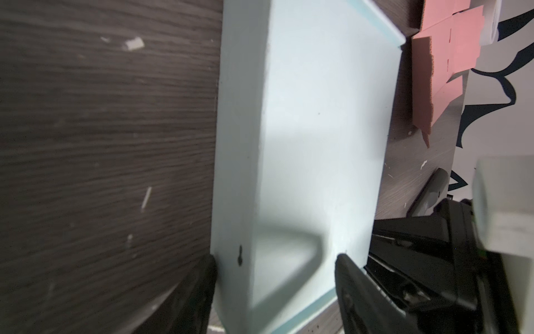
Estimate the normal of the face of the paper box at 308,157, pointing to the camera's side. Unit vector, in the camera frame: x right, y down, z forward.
[0.56, 0.18, -0.81]
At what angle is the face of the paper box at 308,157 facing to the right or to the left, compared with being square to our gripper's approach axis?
37° right
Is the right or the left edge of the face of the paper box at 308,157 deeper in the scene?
Right
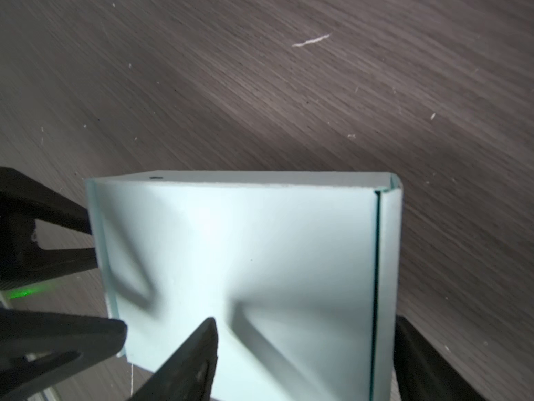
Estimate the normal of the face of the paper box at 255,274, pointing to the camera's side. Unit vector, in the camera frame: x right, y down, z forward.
[-0.49, 0.16, -0.85]
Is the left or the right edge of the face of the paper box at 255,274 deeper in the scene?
Left
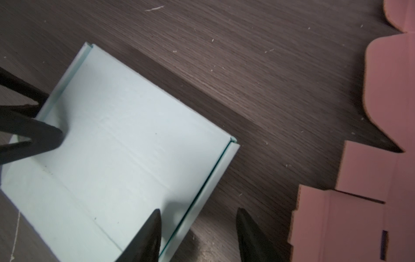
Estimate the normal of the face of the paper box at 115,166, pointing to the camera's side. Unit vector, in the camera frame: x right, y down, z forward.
[-0.10, -0.16, -0.98]
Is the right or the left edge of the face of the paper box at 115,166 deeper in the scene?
Left
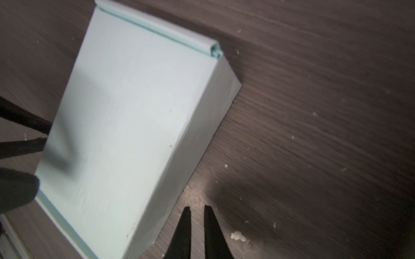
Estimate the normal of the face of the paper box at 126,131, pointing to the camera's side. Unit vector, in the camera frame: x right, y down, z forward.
[-0.25, -0.05, -0.97]
